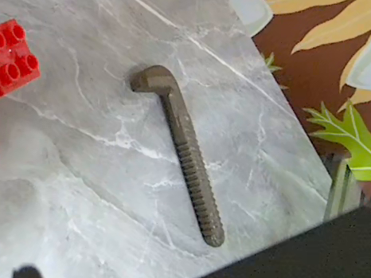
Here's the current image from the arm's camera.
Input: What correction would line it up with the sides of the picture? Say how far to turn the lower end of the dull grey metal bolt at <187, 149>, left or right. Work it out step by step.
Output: Ends: lower <217, 246>; upper <161, 62>
Result: turn it 17 degrees left
